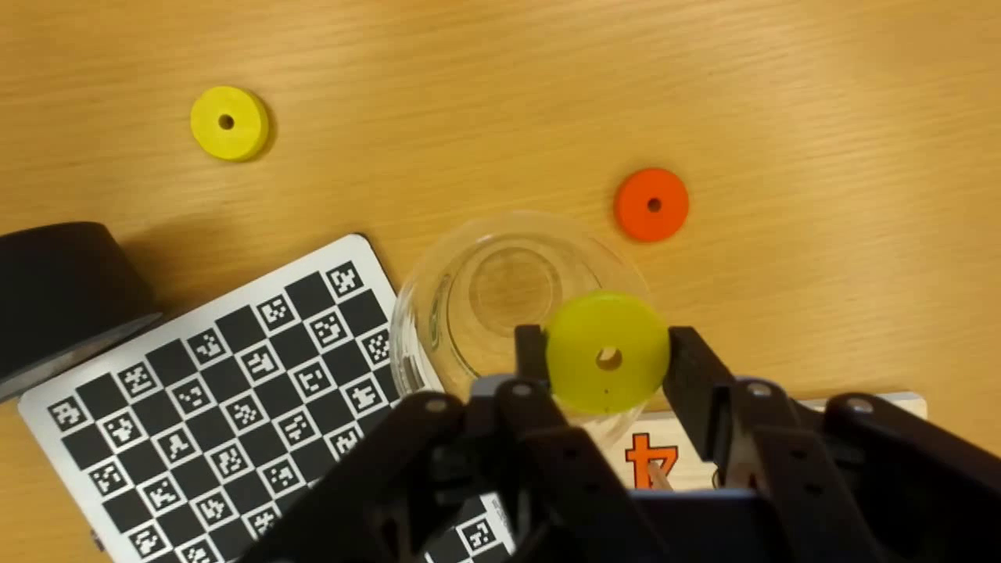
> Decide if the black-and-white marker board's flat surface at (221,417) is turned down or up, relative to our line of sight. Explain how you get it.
Normal (right, down, forward): (0.05, 0.12, -0.99)
Result: down
